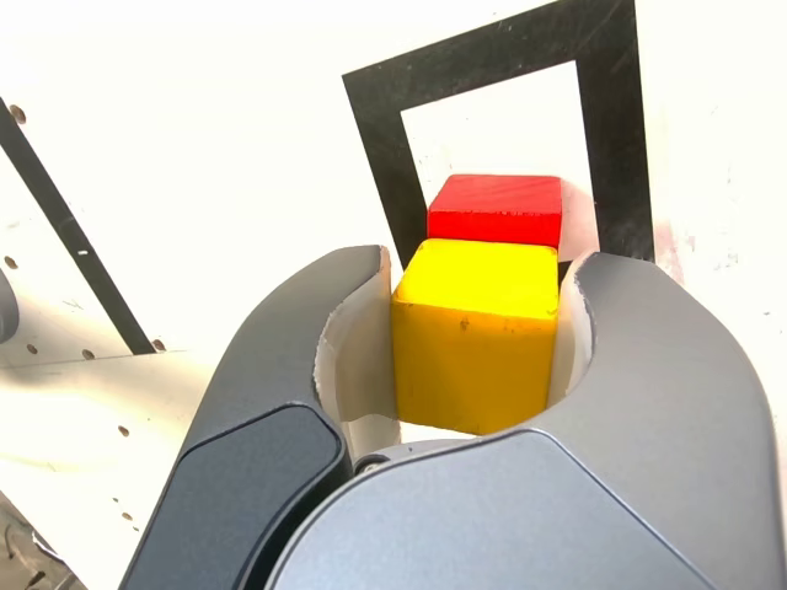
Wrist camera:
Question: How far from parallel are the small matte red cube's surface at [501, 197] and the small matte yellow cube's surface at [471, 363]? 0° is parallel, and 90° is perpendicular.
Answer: 84 degrees.

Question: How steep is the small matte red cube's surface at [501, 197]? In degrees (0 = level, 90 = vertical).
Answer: 89 degrees.

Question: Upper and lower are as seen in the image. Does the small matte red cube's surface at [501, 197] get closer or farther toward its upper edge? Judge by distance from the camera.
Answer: Farther.

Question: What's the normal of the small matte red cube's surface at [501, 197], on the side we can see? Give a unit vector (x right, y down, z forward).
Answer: x=-0.06, y=-0.88, z=-0.47

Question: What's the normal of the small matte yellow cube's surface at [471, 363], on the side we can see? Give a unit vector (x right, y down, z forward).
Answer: x=-0.31, y=0.38, z=-0.87

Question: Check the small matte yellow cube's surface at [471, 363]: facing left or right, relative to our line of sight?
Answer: Left.

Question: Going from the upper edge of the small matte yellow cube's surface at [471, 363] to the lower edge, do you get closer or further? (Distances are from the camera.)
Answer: Further.

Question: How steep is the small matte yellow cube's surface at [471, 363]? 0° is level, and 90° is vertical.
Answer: 7 degrees.

